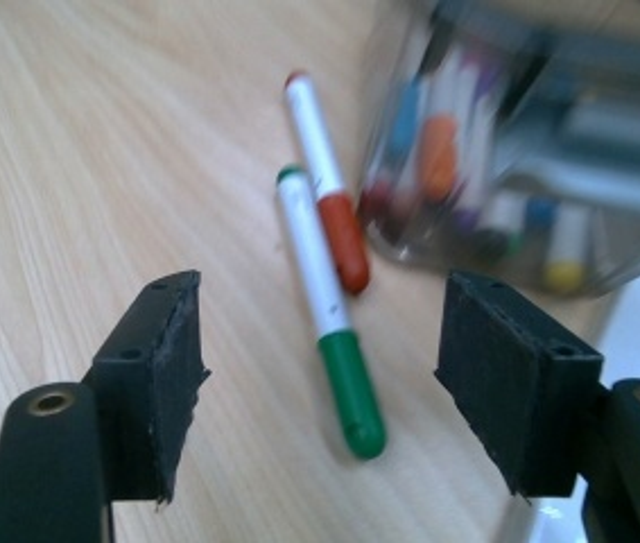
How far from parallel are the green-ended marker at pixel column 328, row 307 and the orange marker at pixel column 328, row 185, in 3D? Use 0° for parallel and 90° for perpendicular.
2°
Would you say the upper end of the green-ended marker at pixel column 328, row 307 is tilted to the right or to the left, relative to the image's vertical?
To the left
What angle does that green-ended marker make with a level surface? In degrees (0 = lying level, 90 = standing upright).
1°
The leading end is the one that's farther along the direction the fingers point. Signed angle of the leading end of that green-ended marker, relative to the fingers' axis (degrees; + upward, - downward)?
42
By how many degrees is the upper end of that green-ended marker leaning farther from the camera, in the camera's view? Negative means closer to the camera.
26
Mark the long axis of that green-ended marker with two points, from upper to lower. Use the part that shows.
column 286, row 166 and column 372, row 456
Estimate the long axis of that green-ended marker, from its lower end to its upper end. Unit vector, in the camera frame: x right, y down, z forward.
[-0.25, -0.85, 0.47]
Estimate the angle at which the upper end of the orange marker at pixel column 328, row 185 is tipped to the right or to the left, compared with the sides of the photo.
18° to the left
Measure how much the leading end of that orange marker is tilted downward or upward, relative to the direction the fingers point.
41° upward
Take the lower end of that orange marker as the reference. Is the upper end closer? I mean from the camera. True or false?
False
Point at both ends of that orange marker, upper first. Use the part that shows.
column 292, row 73 and column 362, row 291
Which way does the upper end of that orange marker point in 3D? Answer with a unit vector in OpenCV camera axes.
[-0.23, -0.85, 0.48]
